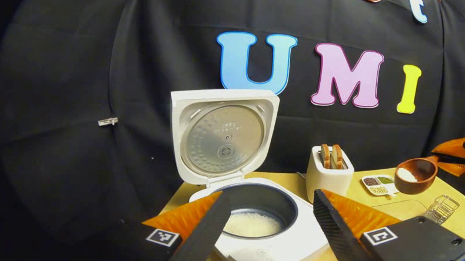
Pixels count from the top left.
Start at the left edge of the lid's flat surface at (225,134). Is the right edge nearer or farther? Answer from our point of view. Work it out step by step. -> Normal (right, down, forward): x=0.45, y=0.46, z=-0.76
Result: farther
